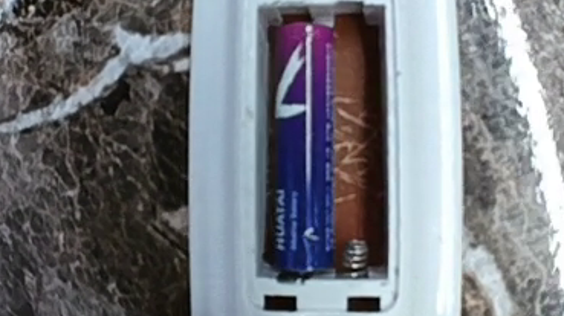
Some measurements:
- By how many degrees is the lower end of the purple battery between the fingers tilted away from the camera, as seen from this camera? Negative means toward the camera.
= -3
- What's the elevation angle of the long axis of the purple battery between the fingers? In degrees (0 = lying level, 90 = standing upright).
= 0°
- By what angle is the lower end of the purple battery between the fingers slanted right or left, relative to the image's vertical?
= 1° right
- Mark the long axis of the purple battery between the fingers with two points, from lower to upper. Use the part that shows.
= column 306, row 272 and column 302, row 23
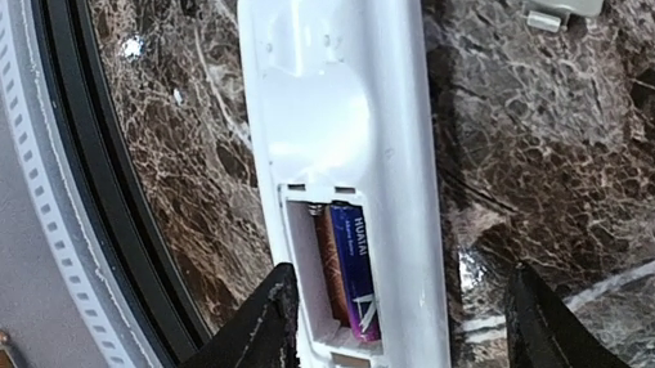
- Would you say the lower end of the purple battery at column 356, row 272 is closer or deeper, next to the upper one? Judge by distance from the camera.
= deeper
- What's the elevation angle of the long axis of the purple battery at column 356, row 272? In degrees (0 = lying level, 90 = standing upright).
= 0°
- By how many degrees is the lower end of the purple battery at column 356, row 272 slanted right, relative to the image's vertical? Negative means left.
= 10
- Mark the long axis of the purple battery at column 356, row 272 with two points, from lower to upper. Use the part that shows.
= column 368, row 341 and column 345, row 203
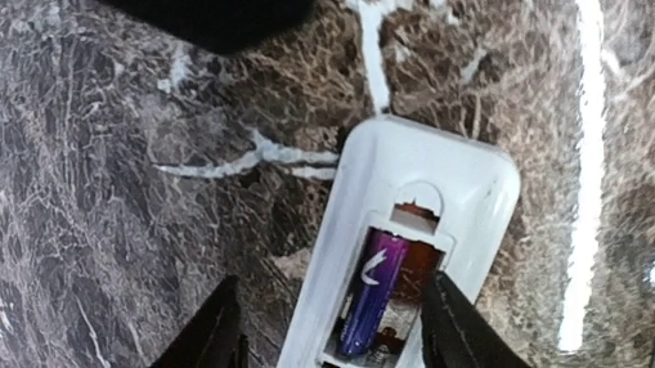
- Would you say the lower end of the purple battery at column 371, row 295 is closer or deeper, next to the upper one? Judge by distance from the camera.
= deeper
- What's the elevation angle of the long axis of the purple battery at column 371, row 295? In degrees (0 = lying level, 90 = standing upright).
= 1°
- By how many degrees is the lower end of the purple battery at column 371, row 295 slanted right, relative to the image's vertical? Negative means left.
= -19
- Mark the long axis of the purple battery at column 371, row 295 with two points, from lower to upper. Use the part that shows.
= column 349, row 356 and column 391, row 233
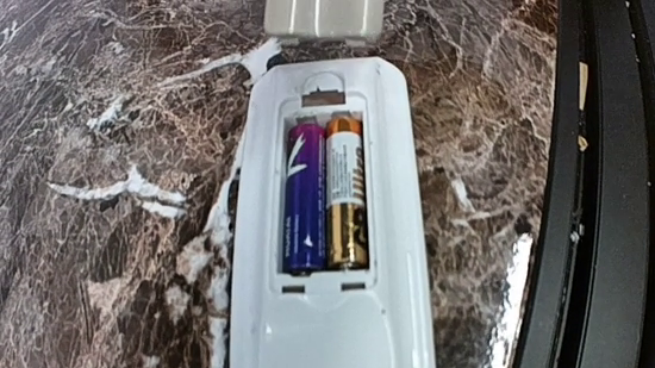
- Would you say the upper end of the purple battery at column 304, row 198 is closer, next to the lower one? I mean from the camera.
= nope
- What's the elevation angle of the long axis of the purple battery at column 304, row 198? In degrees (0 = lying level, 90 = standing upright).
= 1°
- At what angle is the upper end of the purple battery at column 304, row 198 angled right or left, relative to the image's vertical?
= 0°
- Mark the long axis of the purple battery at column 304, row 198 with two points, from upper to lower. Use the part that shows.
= column 305, row 123 and column 304, row 273
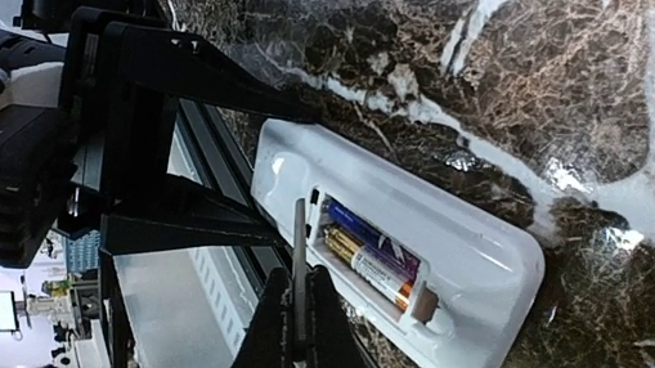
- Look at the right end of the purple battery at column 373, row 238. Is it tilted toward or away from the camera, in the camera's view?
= toward the camera
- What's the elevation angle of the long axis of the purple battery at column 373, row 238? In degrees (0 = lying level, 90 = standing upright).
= 6°
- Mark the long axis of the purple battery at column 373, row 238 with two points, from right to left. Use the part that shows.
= column 420, row 271 and column 326, row 204
